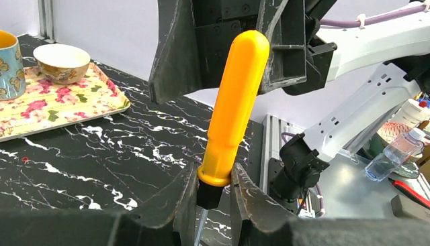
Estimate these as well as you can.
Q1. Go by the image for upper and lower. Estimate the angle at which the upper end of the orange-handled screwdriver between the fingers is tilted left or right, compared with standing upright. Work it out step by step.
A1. Ends: upper (255, 30); lower (203, 208)
Axis, lower to upper (right, down, forward): x=0.25, y=-0.92, z=-0.29
Up: x=0.33, y=-0.75, z=-0.58
Result: left by 10 deg

